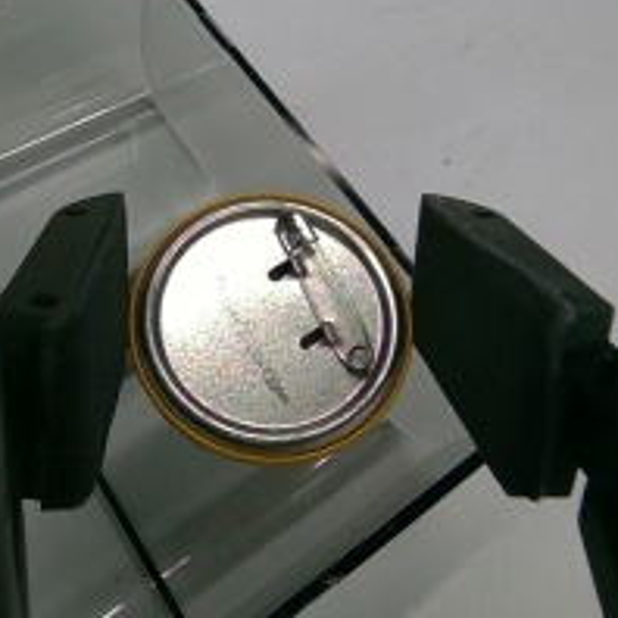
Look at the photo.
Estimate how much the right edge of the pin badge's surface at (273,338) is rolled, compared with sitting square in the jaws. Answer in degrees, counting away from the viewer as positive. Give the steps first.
Normal (right, down, forward): (0.14, -0.27, -0.95)
Line between the fingertips: (0.99, -0.01, 0.12)
Result: 2
